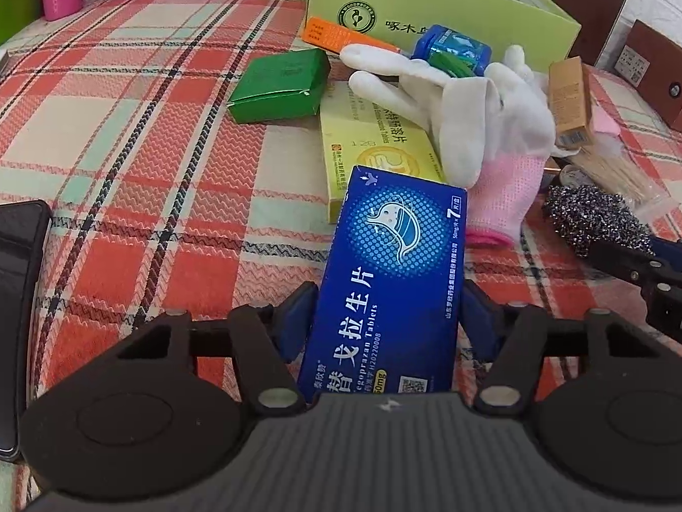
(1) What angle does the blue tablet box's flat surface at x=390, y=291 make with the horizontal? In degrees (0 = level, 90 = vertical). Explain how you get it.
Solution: Normal (right, down, forward): [0.04, -0.41, -0.91]
Up: [0.13, -0.54, -0.83]
Result: 10°
